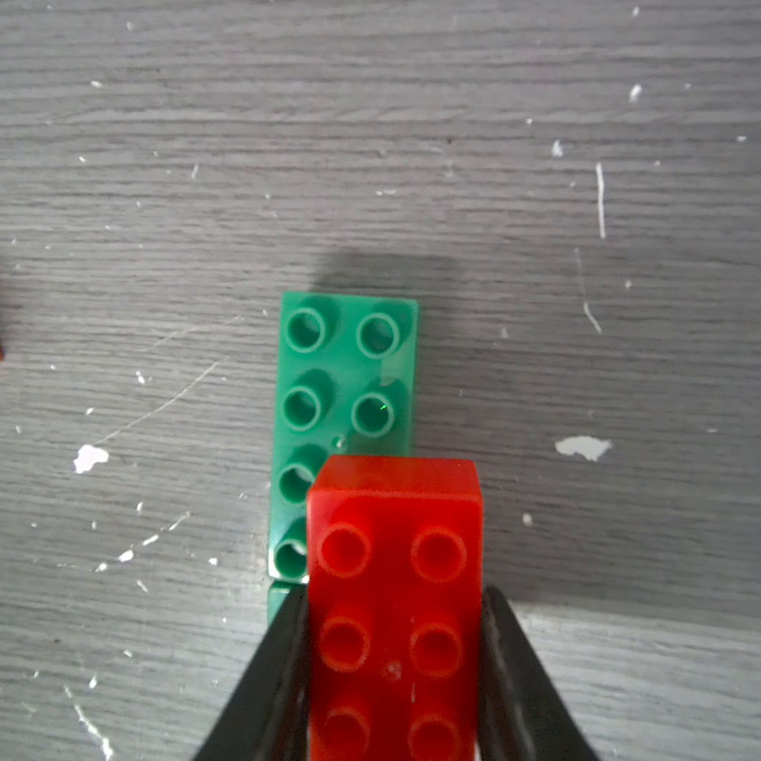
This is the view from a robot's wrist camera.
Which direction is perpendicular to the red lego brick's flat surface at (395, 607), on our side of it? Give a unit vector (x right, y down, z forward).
[-0.10, 0.12, -0.99]
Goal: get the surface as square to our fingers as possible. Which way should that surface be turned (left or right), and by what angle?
Turn it 3° right.
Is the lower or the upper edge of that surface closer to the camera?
Upper.
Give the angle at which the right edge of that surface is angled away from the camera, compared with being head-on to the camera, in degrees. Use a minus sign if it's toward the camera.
-5
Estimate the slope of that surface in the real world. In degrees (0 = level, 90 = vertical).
4°.
